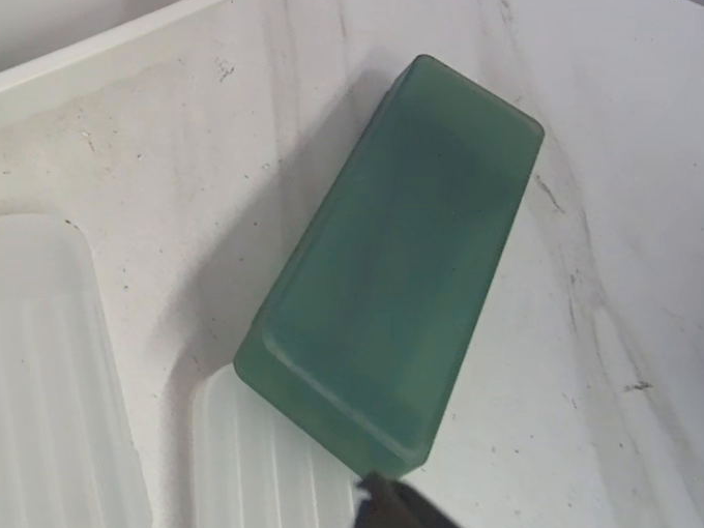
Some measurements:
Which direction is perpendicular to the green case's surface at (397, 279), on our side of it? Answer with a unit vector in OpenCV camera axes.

[0.48, -0.45, -0.75]

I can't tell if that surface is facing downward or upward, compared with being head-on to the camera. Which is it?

upward

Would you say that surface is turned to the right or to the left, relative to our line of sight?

to the right

